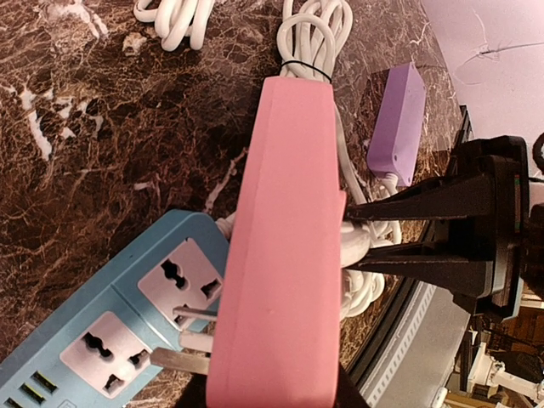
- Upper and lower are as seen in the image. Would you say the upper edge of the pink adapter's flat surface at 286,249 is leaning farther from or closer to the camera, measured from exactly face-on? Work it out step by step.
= Normal (right, down, forward): x=0.01, y=-0.55, z=-0.83
Result: Farther from the camera
